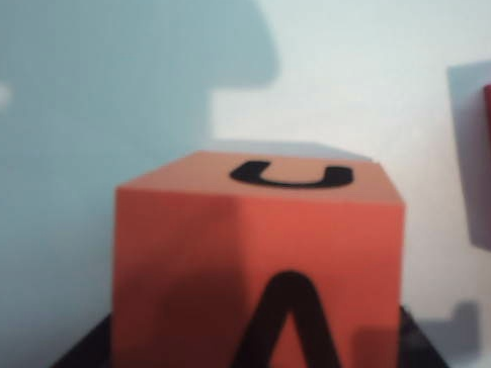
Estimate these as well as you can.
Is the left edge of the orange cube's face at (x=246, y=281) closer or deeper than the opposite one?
deeper

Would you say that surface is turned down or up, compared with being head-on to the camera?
down

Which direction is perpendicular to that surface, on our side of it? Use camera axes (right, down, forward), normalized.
[-0.16, 0.16, -0.97]

